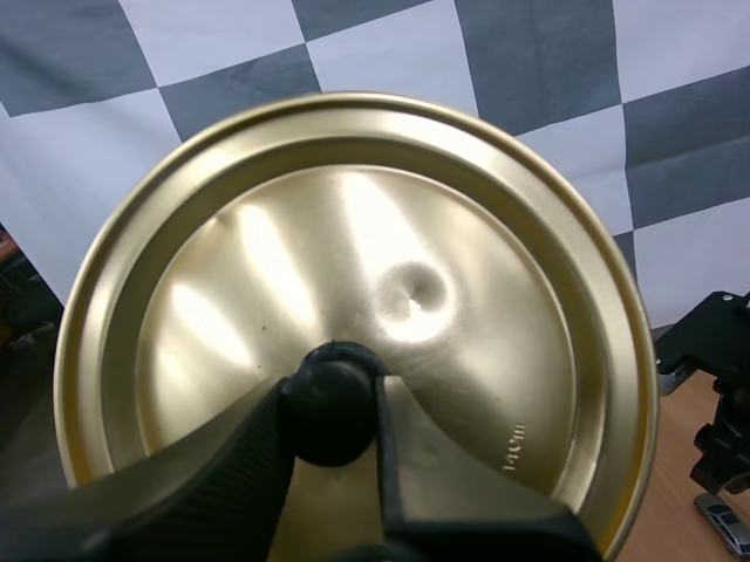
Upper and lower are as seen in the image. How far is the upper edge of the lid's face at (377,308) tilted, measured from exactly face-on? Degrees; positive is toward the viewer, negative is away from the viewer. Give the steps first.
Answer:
Normal (right, down, forward): (-0.08, -0.06, -1.00)
Result: 0
